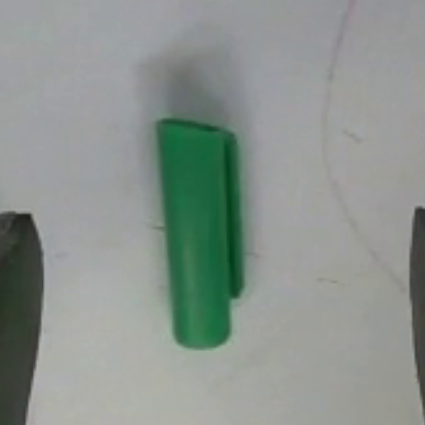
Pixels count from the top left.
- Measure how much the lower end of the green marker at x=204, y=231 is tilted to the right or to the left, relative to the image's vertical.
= 0 deg
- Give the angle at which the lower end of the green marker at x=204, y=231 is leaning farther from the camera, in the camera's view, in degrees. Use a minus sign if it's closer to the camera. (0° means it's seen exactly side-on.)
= 15
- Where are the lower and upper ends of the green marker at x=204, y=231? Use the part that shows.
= x=203, y=346 and x=204, y=118
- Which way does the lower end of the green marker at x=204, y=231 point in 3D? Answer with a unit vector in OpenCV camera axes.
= x=0.00, y=0.97, z=0.25
